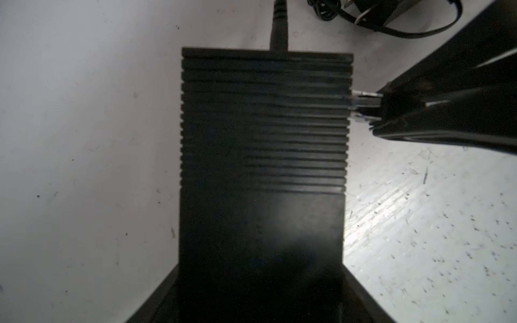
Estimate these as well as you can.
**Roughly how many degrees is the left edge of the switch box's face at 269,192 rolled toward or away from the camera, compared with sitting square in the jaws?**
2 degrees away from the camera

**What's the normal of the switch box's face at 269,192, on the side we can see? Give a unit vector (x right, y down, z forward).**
(-0.01, 0.05, -1.00)

